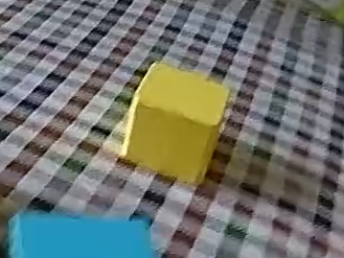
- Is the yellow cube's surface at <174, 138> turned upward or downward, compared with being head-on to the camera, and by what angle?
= 28 deg down
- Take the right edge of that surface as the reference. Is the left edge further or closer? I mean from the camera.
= further
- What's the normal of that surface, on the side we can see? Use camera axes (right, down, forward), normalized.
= [-0.25, 0.45, -0.86]
